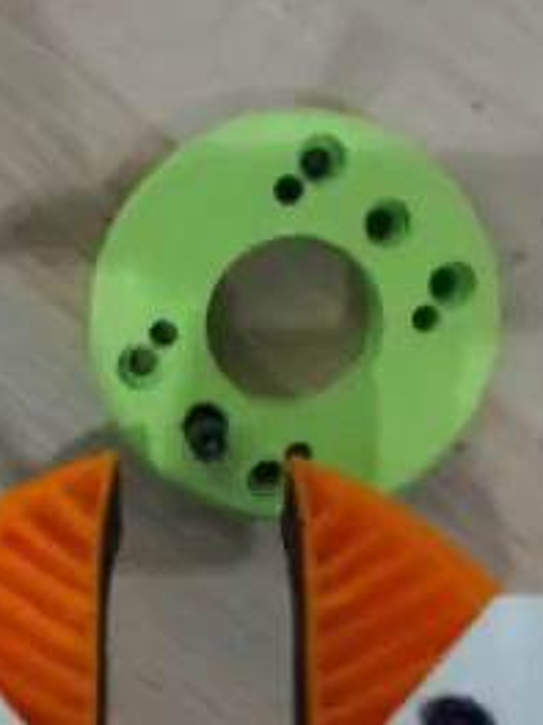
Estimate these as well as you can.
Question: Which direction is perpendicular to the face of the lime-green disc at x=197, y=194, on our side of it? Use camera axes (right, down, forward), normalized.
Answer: (0.03, 0.14, -0.99)

